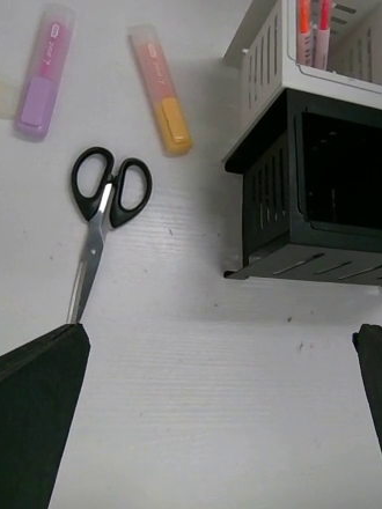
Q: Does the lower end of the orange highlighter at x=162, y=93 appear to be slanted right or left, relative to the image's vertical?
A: right
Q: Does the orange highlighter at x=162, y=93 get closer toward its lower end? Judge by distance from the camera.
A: yes
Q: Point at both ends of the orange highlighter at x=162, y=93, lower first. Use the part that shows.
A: x=181, y=155 and x=141, y=25
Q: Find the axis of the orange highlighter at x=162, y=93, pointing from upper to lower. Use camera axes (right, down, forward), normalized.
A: [0.28, 0.94, -0.19]
